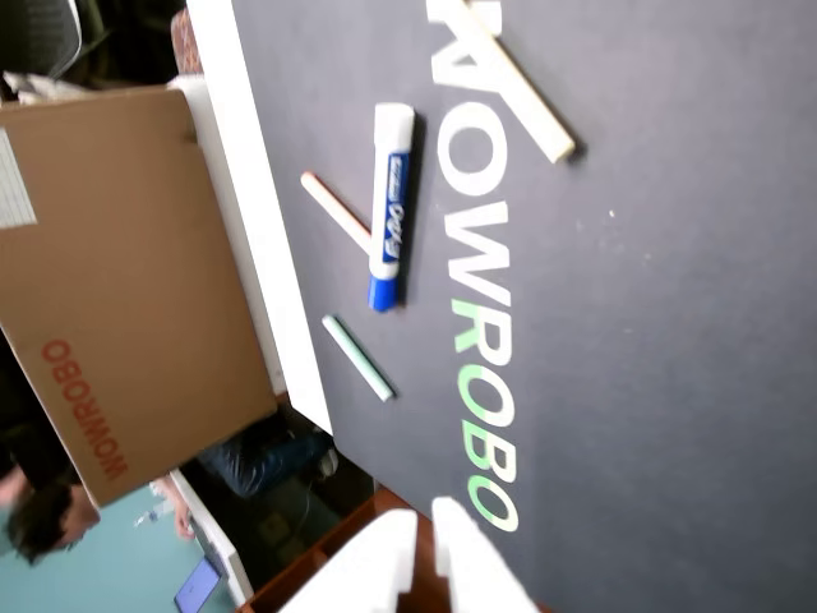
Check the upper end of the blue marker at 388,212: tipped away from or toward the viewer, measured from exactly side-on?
Toward.
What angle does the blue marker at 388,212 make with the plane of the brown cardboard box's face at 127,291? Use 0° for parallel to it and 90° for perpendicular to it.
18 degrees.
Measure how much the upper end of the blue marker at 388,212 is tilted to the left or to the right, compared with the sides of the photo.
4 degrees right.
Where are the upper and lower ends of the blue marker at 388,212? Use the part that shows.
396,103 and 381,311
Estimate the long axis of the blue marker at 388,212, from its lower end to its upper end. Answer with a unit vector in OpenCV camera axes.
(0.10, -0.80, -0.59)
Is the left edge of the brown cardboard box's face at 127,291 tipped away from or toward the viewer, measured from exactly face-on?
Toward.
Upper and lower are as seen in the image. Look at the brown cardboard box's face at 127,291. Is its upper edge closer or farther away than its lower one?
Closer.
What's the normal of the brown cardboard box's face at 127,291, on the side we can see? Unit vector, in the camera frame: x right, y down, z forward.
(0.70, 0.21, -0.69)
